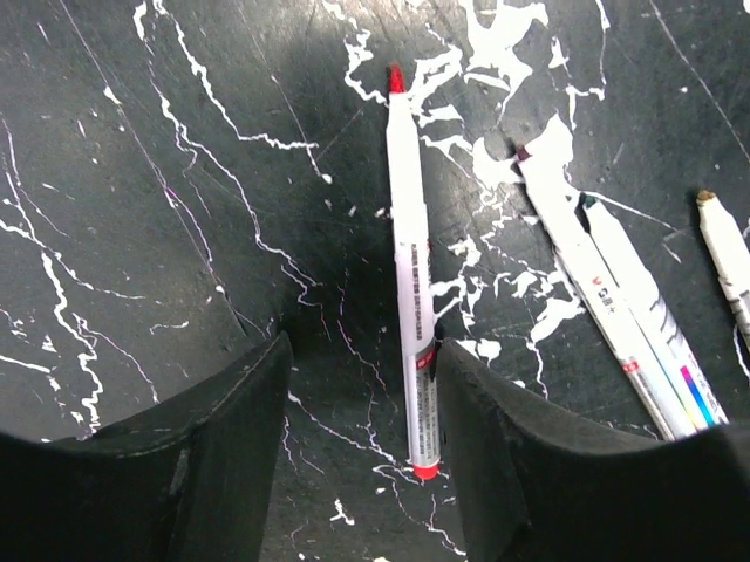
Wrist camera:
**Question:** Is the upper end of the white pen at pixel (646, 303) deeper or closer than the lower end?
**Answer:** closer

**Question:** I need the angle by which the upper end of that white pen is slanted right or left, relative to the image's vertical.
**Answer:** 28 degrees left

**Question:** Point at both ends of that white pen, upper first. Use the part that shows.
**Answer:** (588, 195) and (712, 426)

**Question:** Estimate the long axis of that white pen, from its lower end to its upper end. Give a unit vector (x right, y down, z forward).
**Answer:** [-0.58, -0.76, -0.30]

